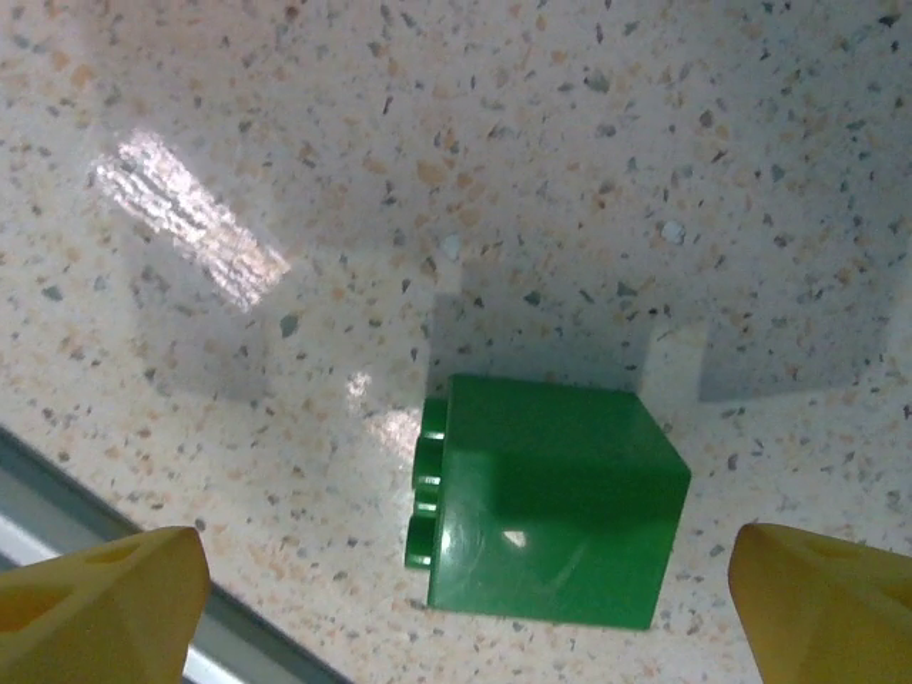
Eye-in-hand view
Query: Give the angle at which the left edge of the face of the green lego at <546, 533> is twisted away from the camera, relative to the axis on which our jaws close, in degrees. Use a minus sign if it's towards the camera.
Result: 2
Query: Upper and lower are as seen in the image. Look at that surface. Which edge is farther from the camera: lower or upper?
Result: Lower
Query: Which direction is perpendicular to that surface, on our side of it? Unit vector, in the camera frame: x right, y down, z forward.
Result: (-0.04, 0.28, -0.96)
